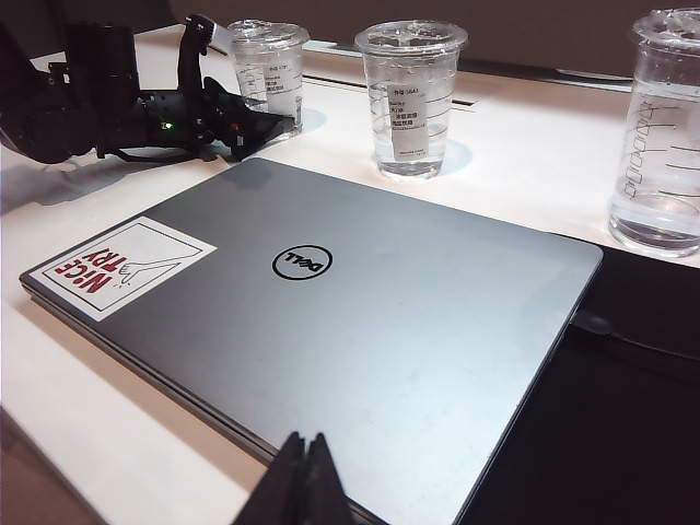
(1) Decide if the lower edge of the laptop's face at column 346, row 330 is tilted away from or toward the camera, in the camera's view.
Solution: toward
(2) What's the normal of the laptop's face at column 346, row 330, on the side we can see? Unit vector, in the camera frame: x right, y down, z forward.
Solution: x=-0.07, y=-0.81, z=-0.58
